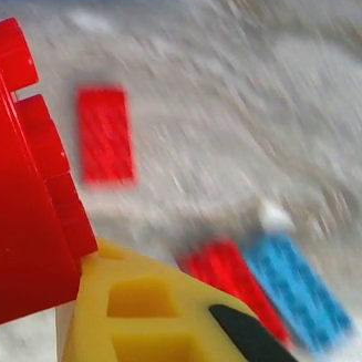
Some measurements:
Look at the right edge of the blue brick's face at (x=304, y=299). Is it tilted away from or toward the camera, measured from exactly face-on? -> away from the camera
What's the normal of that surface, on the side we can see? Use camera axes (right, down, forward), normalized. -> x=0.39, y=-0.12, z=-0.91
